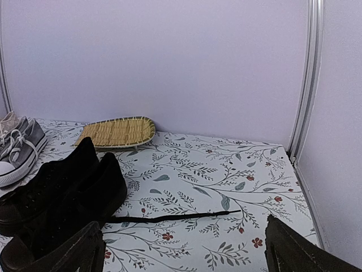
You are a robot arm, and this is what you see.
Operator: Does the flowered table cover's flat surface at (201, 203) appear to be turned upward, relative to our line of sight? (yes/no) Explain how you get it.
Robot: Normal (right, down, forward): x=0.00, y=-0.90, z=-0.44
Result: Yes.
